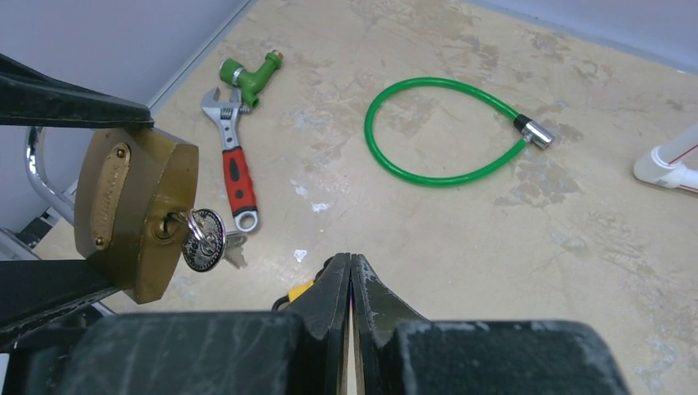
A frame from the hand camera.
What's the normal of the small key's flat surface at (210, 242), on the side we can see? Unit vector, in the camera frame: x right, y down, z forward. x=-0.44, y=-0.09, z=-0.89
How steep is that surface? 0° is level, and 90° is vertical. 28 degrees.
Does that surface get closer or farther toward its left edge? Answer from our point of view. Farther.
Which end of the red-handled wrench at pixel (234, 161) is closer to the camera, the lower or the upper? The lower end.
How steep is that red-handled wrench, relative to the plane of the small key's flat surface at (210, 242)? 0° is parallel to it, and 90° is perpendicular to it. 10 degrees.
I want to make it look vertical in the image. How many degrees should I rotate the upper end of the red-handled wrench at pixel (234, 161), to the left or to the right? Turn it 11 degrees to the right.
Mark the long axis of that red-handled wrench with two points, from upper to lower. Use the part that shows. (220, 87) and (248, 231)
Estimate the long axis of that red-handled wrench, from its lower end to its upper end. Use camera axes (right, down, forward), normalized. x=-0.30, y=-0.86, z=0.42
